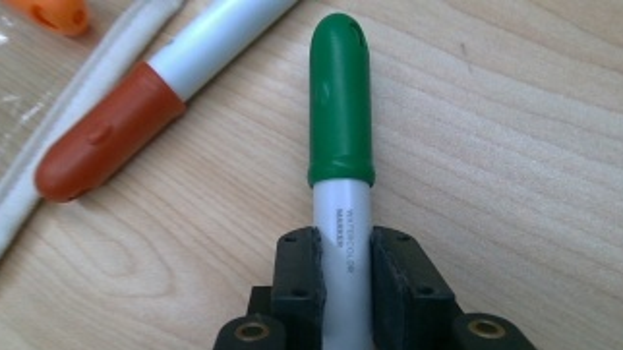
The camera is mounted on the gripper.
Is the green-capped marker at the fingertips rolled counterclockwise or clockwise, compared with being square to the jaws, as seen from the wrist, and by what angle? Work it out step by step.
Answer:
Ends: upper (340, 13); lower (340, 185)
Axis, lower to upper (right, down, forward): [0.01, -0.95, 0.32]
Fingers: [-0.02, -0.16, 0.99]
Result: clockwise by 1 deg
